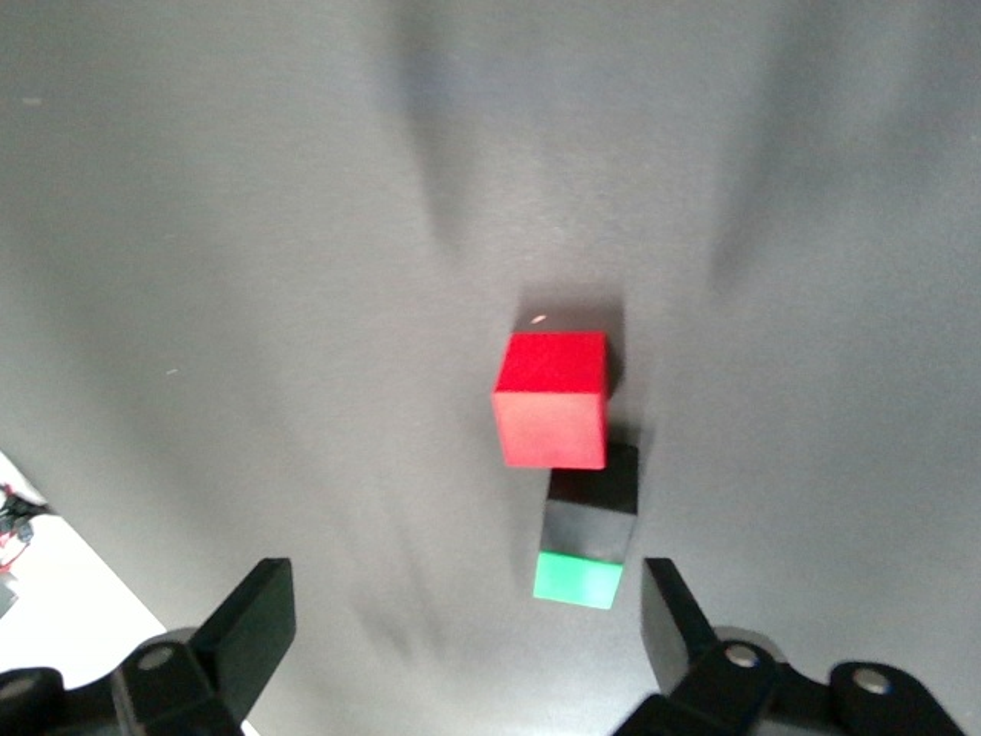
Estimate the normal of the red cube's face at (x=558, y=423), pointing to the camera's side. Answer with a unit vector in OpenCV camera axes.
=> x=-0.16, y=0.61, z=-0.77
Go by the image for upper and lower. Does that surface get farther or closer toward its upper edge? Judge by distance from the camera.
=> closer
